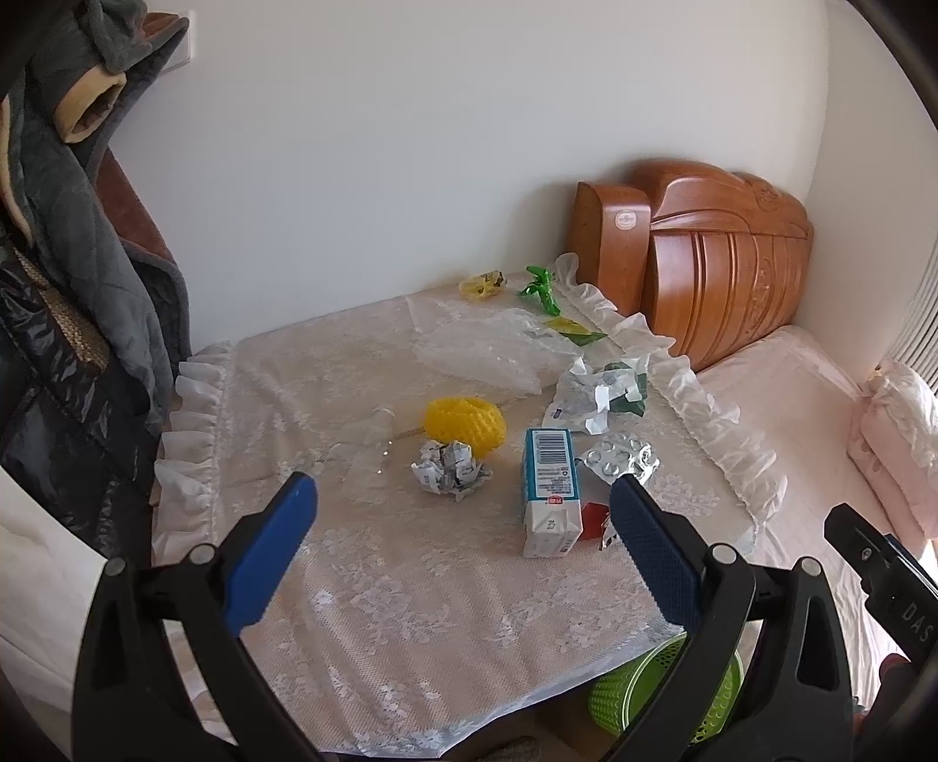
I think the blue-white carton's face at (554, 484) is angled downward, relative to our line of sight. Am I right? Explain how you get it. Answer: Normal (right, down, forward): [-0.04, -0.71, -0.70]
Result: No
